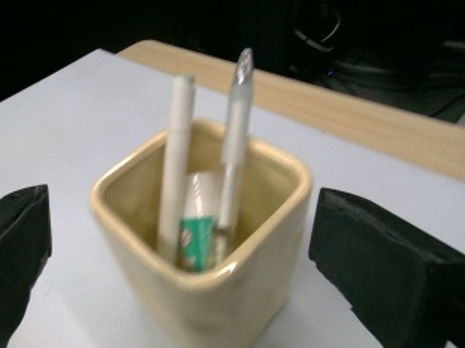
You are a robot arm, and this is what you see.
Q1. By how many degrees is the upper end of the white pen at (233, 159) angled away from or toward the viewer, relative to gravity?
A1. 34° away.

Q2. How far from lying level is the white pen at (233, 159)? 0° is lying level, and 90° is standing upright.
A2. 55°.

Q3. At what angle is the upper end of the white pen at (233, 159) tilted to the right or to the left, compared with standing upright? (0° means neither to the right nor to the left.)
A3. 11° right.

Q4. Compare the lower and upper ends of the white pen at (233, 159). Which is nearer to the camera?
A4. Upper.

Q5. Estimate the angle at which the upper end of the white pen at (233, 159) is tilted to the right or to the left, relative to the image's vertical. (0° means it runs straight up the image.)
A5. 7° right.

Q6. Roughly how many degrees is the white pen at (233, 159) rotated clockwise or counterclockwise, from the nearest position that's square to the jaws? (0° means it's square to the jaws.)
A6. 3° CW.

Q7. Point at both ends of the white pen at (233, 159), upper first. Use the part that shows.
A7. (247, 48) and (220, 264)

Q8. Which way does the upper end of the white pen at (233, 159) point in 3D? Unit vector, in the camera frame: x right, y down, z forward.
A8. (0.12, -0.97, -0.20)

